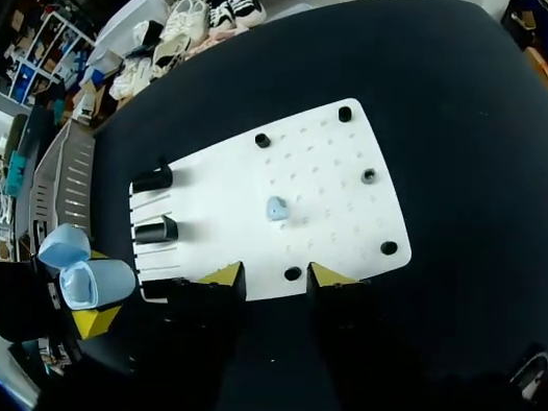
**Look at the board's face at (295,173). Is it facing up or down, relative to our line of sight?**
Up

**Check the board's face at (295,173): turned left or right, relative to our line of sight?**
Left

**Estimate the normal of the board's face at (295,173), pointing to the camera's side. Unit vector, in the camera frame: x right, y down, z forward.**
x=-0.29, y=-0.12, z=-0.95

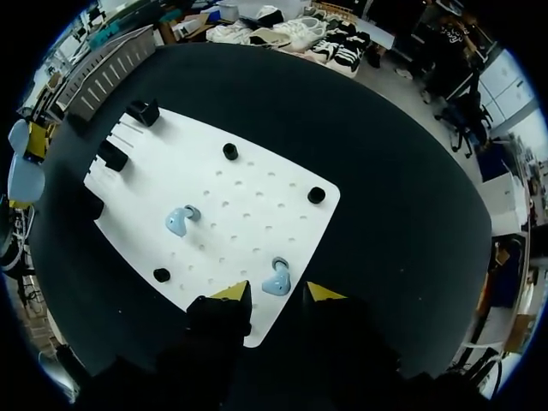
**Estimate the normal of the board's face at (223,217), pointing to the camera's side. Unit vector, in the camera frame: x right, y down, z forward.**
x=0.03, y=-0.22, z=-0.97

